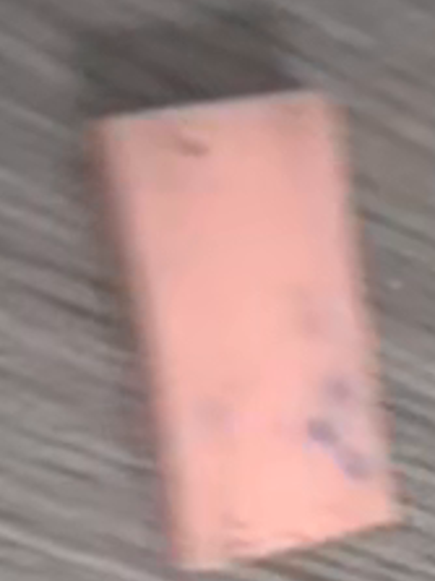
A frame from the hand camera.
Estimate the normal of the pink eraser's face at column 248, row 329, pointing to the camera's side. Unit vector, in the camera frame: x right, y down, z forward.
[0.39, -0.03, -0.92]
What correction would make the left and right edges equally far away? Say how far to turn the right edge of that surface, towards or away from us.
Turn it towards us by 24 deg.
